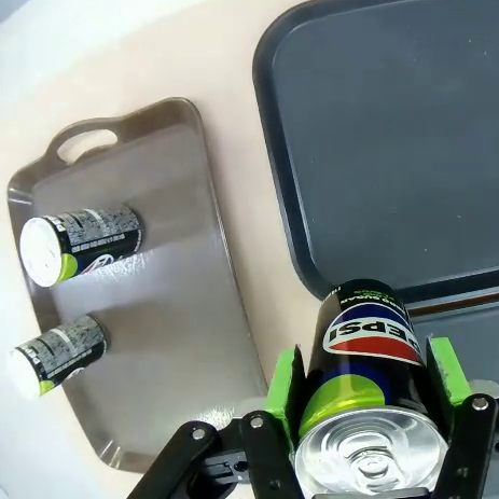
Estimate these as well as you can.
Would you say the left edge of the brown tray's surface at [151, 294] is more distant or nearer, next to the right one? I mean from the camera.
more distant
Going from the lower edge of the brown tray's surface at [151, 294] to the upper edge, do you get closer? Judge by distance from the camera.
yes
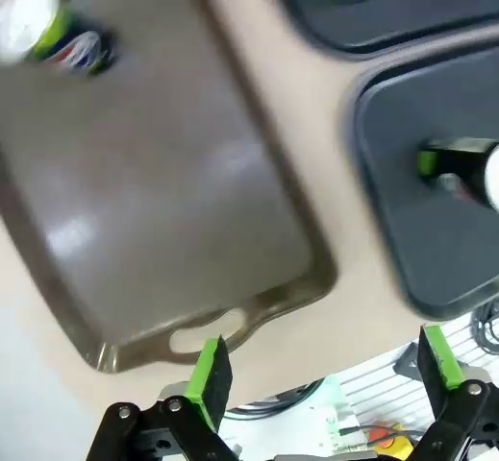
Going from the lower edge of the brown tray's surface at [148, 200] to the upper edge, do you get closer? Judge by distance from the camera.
yes
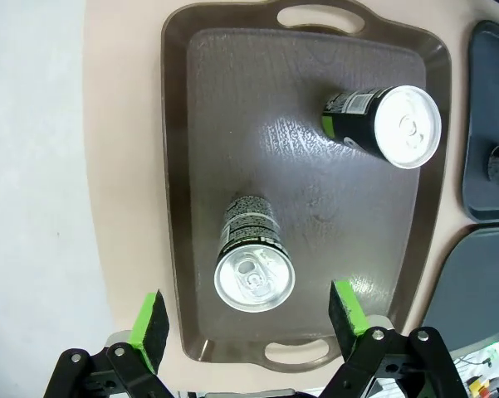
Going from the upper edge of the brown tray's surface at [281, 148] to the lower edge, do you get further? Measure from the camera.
yes
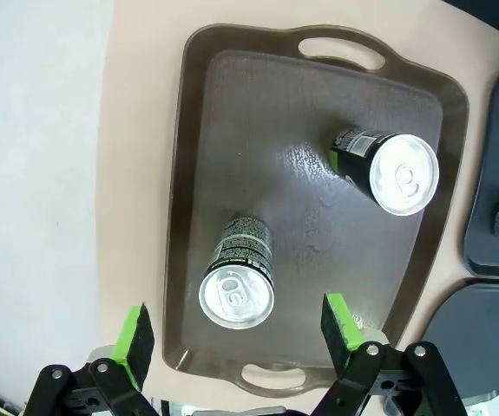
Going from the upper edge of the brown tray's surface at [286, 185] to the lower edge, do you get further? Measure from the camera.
yes
